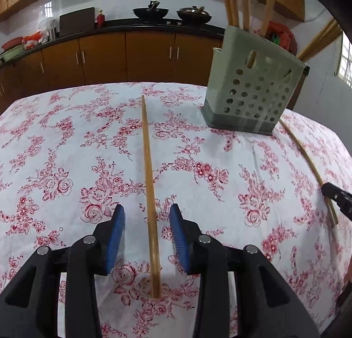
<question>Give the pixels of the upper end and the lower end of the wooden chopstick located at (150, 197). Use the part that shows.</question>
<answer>(143, 95) and (157, 298)</answer>
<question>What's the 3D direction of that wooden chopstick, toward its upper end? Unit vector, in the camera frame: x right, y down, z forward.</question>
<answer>(-0.16, -0.78, 0.60)</answer>
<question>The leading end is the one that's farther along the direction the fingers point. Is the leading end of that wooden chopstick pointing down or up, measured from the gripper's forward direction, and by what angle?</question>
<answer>36° up</answer>
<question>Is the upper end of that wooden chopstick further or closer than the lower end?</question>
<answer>further</answer>
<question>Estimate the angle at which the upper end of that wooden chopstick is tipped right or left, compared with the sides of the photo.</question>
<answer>4° left</answer>
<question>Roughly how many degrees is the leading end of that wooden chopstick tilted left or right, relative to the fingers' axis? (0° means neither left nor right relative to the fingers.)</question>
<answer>3° left</answer>
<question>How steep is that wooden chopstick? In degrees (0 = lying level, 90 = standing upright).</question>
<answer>0°</answer>
